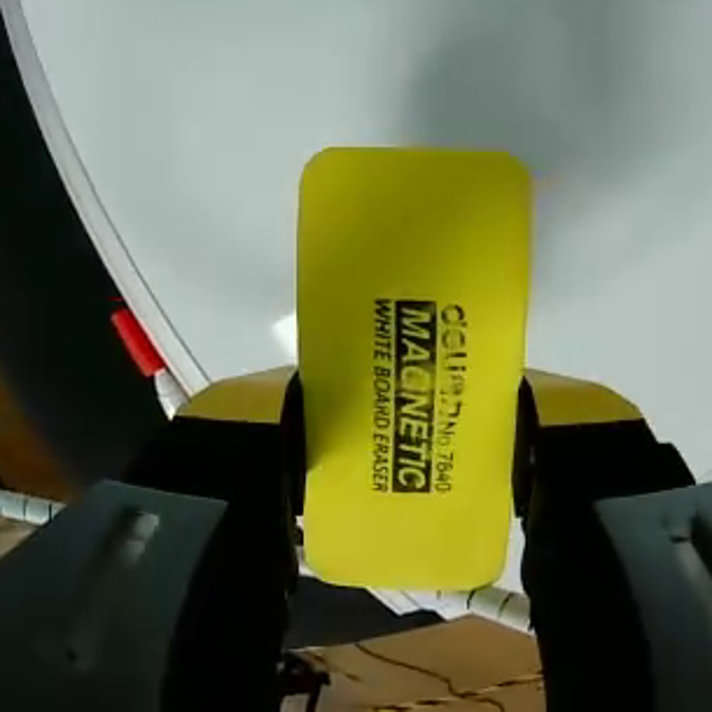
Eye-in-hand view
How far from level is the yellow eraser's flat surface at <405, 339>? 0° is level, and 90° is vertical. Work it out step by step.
Normal (right, down, forward): x=-0.08, y=0.17, z=-0.98
Up: x=-0.17, y=0.41, z=-0.90
Result: 16 degrees
